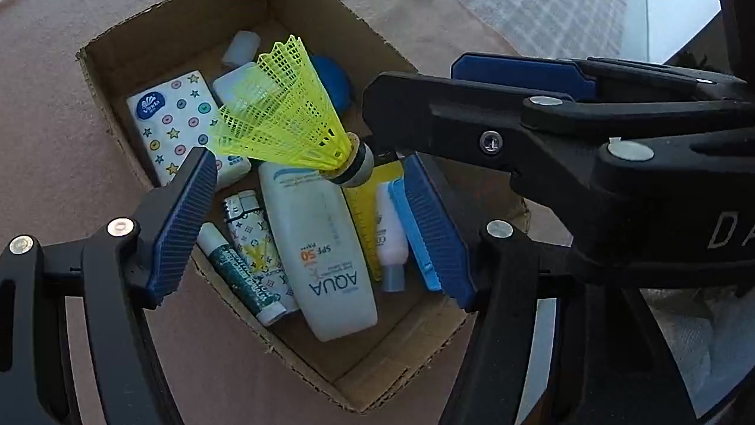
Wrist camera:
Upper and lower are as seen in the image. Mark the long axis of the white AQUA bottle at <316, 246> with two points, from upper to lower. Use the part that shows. <286, 155> and <348, 334>
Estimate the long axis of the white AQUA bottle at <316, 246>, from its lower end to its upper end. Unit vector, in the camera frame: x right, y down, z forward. x=-0.37, y=-0.92, z=0.09
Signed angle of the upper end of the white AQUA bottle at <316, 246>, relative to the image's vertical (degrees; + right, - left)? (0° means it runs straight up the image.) -19
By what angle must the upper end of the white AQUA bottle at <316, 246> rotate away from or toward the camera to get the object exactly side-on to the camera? Turn it toward the camera by 4 deg.
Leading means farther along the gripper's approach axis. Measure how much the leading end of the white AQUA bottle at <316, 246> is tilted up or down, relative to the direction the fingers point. Up by 41 deg.
